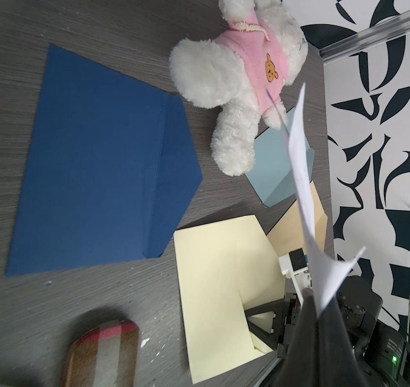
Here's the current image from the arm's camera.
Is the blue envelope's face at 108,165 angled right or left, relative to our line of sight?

Right

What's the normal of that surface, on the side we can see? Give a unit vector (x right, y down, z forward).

[0.47, 0.01, -0.88]

